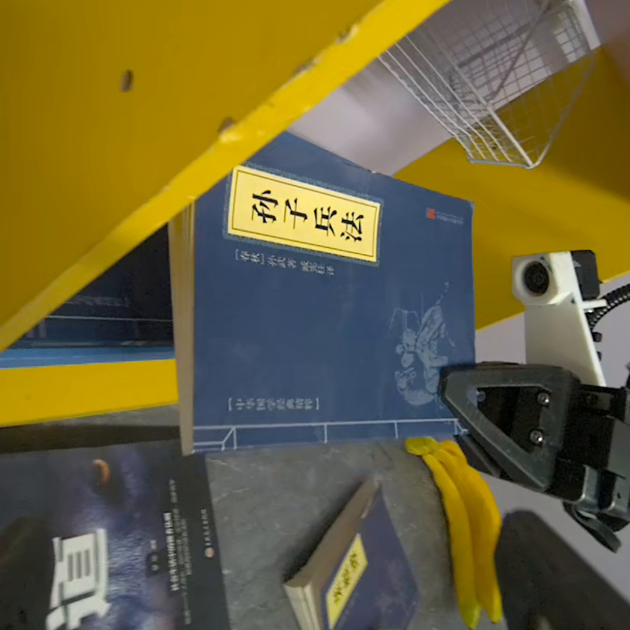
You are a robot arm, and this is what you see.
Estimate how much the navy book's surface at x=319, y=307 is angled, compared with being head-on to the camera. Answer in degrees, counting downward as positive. -6
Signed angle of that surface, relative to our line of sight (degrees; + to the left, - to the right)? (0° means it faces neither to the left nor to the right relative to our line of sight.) -40
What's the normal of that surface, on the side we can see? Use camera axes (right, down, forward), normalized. (0.64, -0.07, -0.77)
